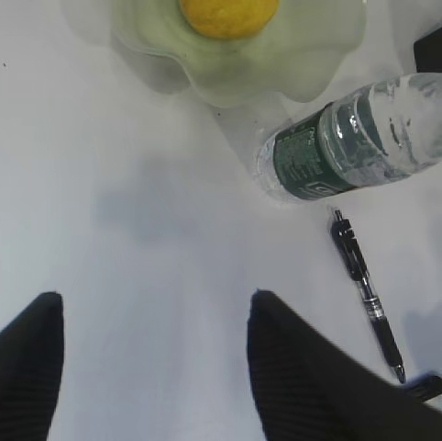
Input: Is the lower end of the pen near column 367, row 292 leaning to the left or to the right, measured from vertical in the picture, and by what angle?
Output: 22° to the right.
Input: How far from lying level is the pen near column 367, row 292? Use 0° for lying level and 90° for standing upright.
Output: 1°.
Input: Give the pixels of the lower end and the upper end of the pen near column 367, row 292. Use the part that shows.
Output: column 403, row 383 and column 333, row 210
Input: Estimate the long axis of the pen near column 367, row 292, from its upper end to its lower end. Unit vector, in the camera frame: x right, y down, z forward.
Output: x=0.36, y=0.93, z=0.07
